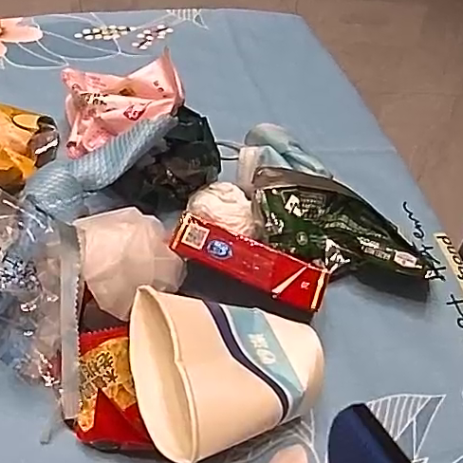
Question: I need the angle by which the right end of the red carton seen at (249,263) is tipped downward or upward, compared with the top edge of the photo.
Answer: 25 deg down.

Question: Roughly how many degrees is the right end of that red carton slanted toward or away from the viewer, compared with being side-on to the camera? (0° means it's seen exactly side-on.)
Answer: 7 deg toward.

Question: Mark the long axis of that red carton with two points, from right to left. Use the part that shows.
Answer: (323,299) and (174,228)

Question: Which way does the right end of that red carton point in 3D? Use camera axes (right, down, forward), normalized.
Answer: [0.90, 0.41, -0.18]

